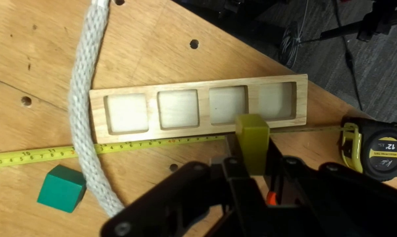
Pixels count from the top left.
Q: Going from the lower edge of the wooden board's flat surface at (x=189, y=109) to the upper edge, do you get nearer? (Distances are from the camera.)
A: Yes.
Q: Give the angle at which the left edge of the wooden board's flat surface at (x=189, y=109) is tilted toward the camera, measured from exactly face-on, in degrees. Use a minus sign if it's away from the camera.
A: 2
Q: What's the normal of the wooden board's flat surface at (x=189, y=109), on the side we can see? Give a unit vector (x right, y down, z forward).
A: (0.08, 0.21, -0.97)
